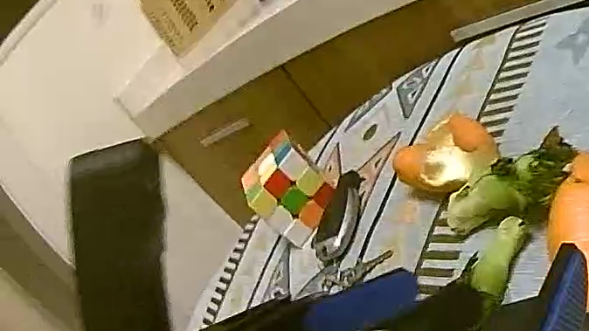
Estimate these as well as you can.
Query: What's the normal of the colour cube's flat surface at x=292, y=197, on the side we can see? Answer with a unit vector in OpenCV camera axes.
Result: [0.16, 0.29, -0.94]
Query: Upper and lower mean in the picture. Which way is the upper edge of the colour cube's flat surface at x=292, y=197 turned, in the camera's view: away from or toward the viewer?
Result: toward
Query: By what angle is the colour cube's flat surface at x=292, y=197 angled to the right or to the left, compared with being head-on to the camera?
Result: 10° right
